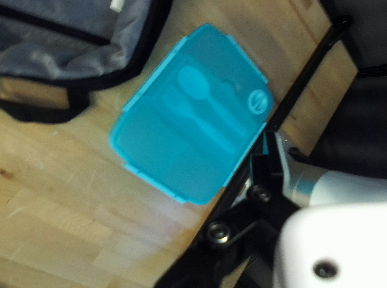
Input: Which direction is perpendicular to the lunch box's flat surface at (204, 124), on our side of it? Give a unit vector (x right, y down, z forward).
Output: (0.43, 0.15, -0.89)
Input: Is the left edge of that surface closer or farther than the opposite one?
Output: Closer
